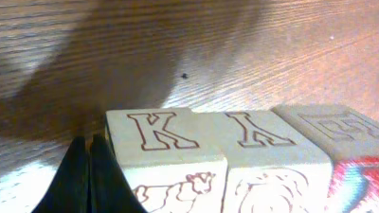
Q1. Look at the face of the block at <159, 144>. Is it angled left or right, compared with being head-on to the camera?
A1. right

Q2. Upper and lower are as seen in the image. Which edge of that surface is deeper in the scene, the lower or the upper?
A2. upper

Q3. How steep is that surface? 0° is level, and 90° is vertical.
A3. 88°

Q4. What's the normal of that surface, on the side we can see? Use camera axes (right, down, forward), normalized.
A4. x=0.15, y=-0.90, z=-0.41

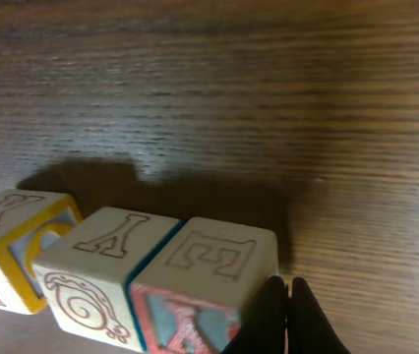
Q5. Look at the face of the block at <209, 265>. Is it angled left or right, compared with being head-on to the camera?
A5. left

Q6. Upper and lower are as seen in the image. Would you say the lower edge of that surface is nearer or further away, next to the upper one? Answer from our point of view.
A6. nearer

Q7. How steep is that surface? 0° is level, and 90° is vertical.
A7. 84°

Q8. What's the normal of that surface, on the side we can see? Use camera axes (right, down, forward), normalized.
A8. x=-0.13, y=-0.86, z=-0.49

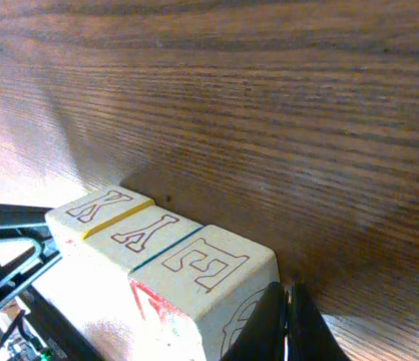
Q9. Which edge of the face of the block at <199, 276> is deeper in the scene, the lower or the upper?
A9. upper

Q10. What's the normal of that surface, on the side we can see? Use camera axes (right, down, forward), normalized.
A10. x=-0.12, y=-0.92, z=-0.38

